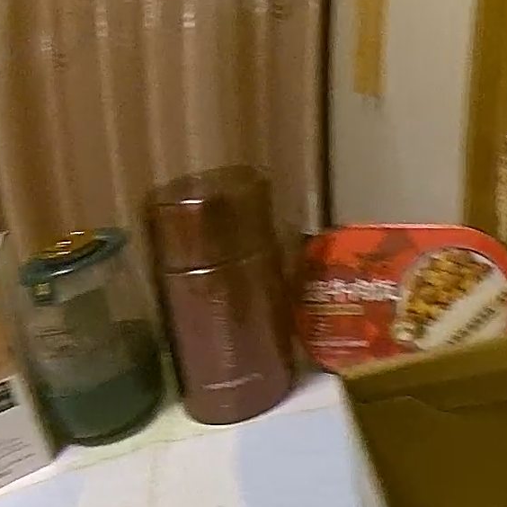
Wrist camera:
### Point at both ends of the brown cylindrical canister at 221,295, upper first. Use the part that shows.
202,171 and 247,418

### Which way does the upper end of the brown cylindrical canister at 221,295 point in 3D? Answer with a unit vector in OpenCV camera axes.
[-0.18, -0.96, -0.23]

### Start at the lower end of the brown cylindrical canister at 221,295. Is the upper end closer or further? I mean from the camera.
closer

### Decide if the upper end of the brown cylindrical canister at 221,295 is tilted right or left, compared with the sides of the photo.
left

